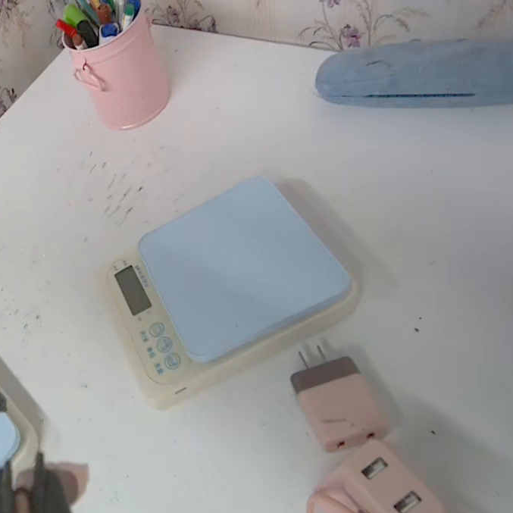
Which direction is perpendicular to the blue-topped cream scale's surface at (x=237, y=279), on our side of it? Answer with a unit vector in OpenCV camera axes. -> x=-0.14, y=-0.53, z=-0.83
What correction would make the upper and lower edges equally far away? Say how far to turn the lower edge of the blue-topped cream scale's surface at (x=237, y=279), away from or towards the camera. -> turn it 30 degrees away from the camera
